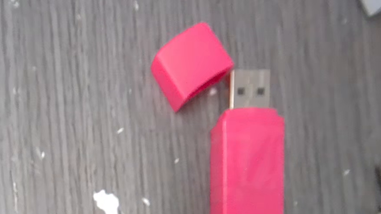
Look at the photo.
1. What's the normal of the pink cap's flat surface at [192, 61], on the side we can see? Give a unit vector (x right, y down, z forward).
[0.34, -0.42, -0.84]
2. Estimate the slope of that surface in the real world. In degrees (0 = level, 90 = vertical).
1°.
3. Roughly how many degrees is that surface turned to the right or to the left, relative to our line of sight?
22° to the right.
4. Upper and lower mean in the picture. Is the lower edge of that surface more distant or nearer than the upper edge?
Nearer.
